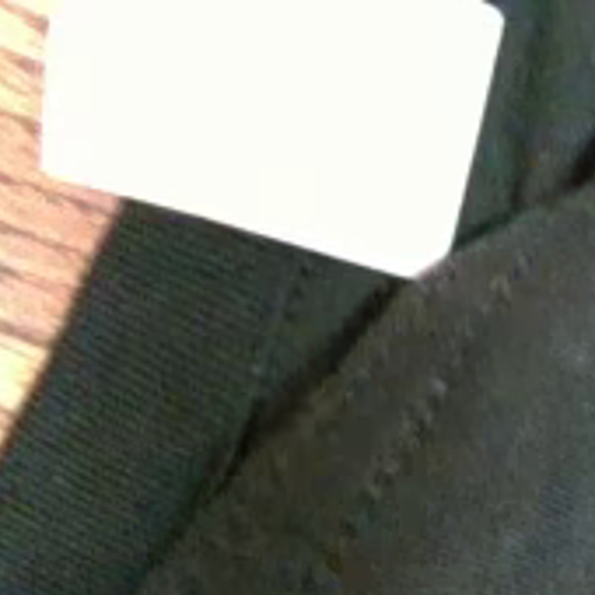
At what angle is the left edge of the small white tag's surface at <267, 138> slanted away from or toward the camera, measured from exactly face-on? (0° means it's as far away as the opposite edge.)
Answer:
7 deg away
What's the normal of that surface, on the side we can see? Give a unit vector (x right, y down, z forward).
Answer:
(-0.11, 0.09, -0.99)
